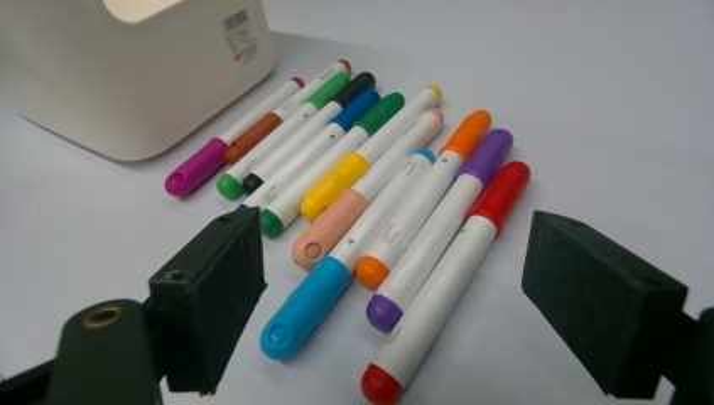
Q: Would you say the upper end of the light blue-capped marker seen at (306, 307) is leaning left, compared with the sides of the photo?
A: no
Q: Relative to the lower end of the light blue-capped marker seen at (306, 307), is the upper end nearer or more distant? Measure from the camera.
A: more distant
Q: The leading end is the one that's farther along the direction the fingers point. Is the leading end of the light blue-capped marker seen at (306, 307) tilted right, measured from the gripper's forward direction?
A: yes
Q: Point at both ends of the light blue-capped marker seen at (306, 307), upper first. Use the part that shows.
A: (342, 262) and (267, 356)
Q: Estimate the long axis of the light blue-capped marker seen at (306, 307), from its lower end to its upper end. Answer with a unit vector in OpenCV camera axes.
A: (0.56, -0.65, 0.52)
